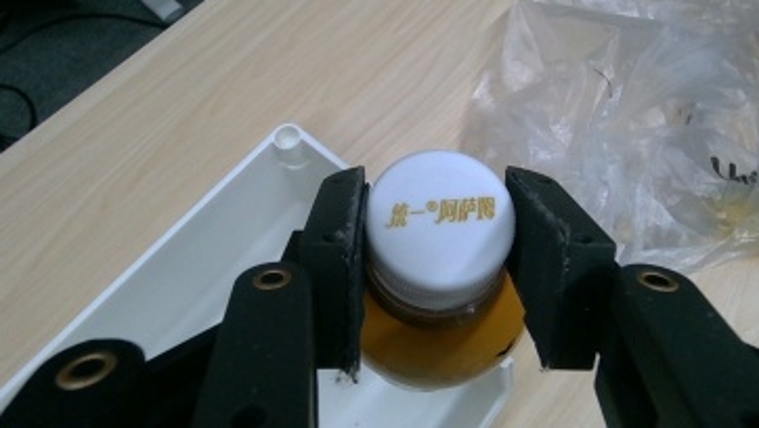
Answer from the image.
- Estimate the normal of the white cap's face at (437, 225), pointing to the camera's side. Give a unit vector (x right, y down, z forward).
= x=-0.02, y=-0.46, z=-0.89
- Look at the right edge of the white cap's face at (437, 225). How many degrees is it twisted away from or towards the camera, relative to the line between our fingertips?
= Away by 1°.
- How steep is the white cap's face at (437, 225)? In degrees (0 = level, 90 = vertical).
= 8°.
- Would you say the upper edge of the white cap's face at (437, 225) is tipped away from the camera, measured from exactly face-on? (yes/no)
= Yes.
